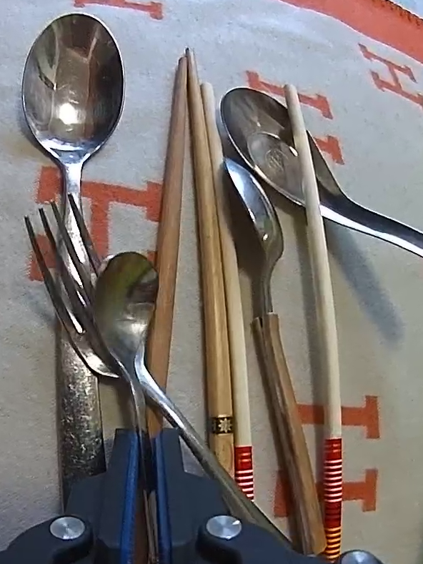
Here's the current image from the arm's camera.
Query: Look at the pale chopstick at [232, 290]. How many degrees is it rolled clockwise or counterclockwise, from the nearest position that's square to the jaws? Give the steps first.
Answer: Ends: upper [205, 82]; lower [245, 501]
Axis, lower to upper (right, down, forward): [-0.08, -0.94, 0.32]
Fingers: [-0.15, -0.18, 0.97]
Result: 3° counterclockwise
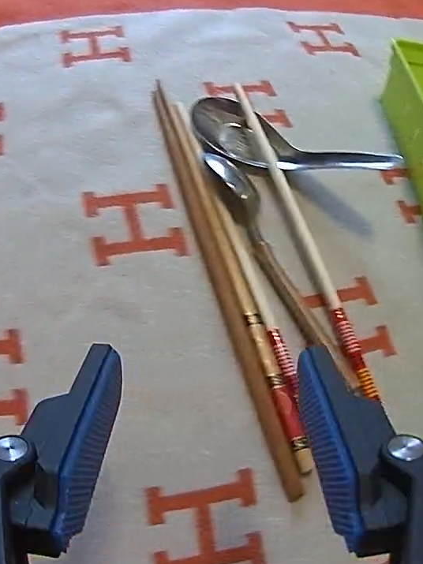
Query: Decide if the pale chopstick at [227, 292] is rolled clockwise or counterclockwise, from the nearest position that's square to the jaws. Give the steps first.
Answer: Ends: upper [159, 82]; lower [295, 499]
Axis, lower to upper (right, down, forward): [-0.28, -0.89, 0.37]
Fingers: [-0.01, -0.38, 0.93]
Result: counterclockwise
